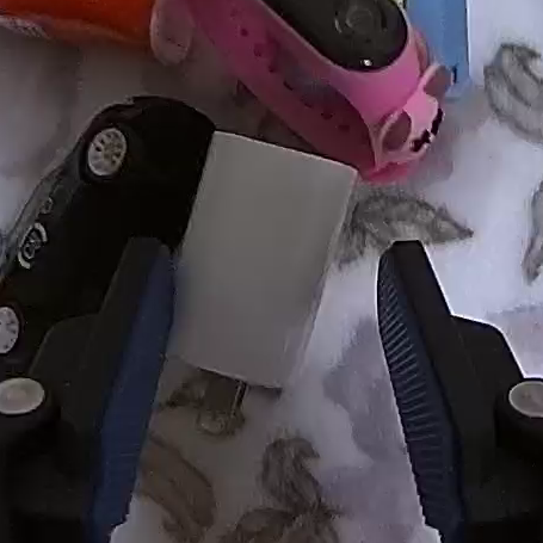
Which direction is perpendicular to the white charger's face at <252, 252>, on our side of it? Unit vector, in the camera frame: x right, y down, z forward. [-0.05, 0.12, -0.99]
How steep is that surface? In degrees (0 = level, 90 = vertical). 11°
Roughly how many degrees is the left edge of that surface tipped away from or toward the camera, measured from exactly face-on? 5° away from the camera
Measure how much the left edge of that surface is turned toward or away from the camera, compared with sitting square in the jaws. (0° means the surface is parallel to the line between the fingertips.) 4° away from the camera
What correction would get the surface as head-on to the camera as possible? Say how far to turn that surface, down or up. turn it 6° up
